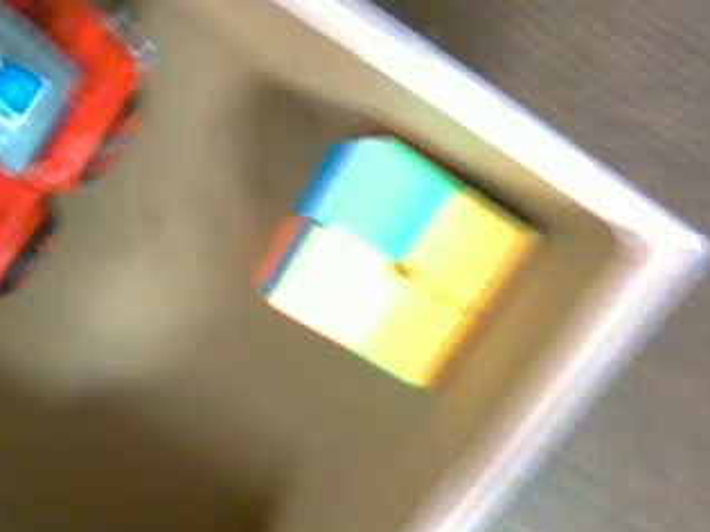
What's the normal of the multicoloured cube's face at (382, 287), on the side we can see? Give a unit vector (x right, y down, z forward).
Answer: (0.09, 0.16, -0.98)
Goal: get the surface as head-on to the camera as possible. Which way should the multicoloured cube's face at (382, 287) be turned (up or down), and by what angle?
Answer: Turn it 11 degrees up.
